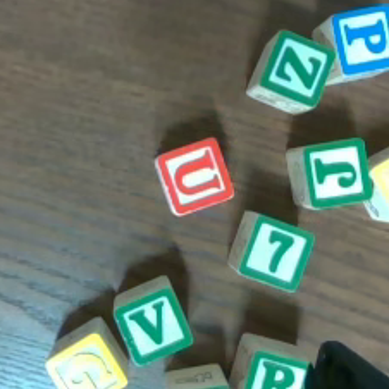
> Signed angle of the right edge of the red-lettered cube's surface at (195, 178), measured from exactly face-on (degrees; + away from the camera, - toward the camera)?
6
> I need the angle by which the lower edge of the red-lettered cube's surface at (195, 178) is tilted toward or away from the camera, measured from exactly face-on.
0°
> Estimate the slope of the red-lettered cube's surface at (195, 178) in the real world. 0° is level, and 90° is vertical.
1°
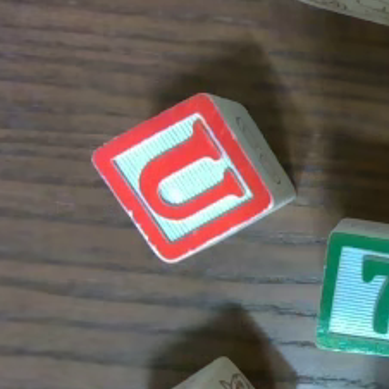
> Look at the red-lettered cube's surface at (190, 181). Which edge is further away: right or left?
the left edge
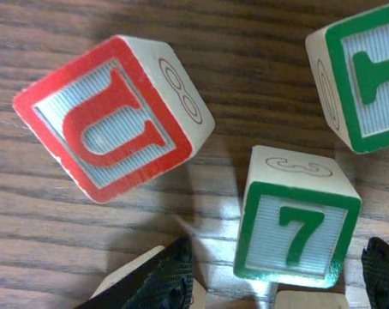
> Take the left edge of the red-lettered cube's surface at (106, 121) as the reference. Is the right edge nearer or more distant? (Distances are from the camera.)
nearer
